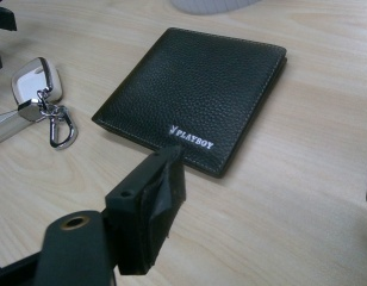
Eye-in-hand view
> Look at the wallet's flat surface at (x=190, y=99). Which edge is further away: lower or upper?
upper
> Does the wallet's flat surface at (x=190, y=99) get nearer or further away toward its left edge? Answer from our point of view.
further away
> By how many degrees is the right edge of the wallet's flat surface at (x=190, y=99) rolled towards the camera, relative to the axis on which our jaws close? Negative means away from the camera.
14
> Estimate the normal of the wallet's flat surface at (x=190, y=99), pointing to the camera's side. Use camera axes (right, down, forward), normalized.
x=-0.44, y=-0.47, z=-0.76
